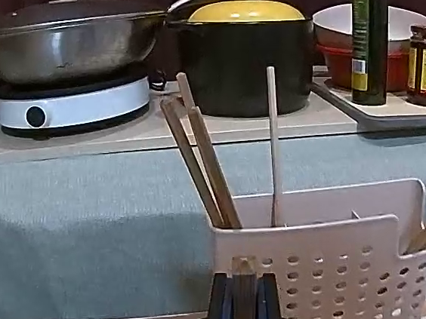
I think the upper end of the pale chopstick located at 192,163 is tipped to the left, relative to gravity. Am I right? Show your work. Ends: upper 163,97; lower 220,228
Axis, lower to upper (right, down, forward): [-0.32, -0.79, -0.53]
Up: [-0.05, -0.95, -0.31]
Result: Yes.
